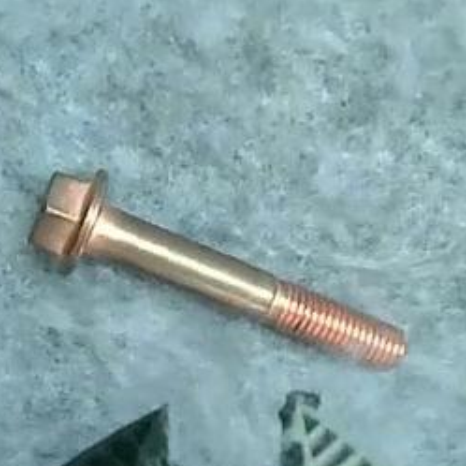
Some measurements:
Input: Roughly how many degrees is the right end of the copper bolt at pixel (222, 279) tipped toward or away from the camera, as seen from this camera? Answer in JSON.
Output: {"direction": "away", "degrees": 17}
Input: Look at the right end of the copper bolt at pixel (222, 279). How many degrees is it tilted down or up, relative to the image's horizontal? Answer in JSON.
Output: {"direction": "down", "degrees": 23}
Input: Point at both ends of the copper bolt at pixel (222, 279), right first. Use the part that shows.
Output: (403, 357) and (41, 202)
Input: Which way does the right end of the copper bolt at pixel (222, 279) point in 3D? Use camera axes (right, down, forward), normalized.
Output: [0.88, 0.39, 0.27]
